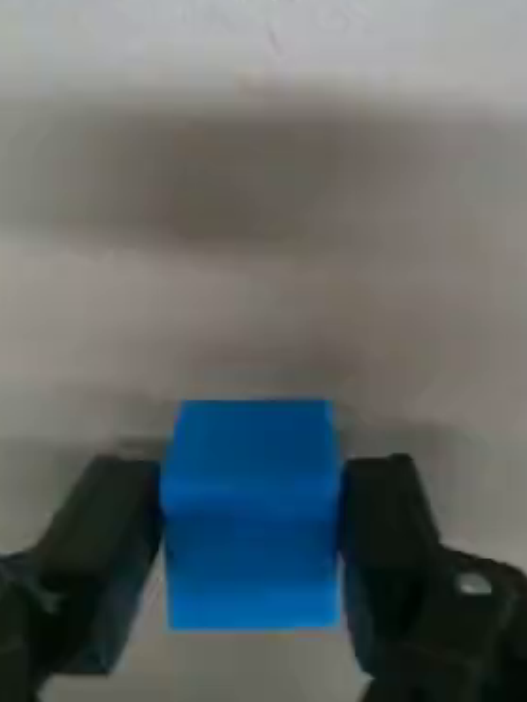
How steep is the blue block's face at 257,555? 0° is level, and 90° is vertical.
4°.

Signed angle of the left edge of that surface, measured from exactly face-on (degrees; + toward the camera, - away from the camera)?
-2

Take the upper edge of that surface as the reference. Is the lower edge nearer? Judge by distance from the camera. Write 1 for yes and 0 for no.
0

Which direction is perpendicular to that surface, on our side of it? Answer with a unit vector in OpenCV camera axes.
[-0.03, 0.46, -0.89]

